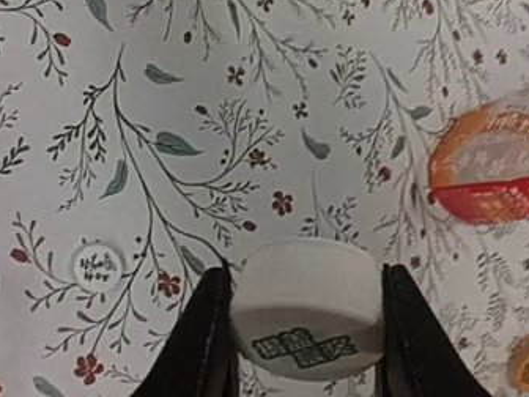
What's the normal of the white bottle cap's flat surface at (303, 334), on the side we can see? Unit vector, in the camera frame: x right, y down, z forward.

x=-0.10, y=0.70, z=-0.71

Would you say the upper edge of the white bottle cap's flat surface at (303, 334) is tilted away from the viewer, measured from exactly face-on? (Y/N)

N

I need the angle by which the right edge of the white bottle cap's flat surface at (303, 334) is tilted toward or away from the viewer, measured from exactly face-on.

toward by 4 deg

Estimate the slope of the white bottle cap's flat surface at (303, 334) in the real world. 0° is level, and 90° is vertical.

56 deg

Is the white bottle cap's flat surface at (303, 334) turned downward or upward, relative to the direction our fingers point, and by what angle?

0 deg

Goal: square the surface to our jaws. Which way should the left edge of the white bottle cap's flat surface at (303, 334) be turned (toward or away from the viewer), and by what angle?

turn it toward the viewer by 3 deg

